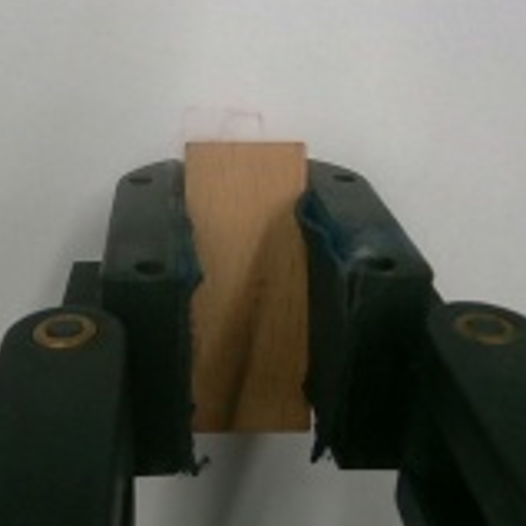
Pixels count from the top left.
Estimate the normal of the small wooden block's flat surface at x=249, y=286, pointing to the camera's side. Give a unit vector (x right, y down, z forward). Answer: [0.11, -0.01, -0.99]
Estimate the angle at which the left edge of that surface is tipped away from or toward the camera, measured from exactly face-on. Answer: Toward by 5 deg.
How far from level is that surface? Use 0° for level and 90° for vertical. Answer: 4 deg.
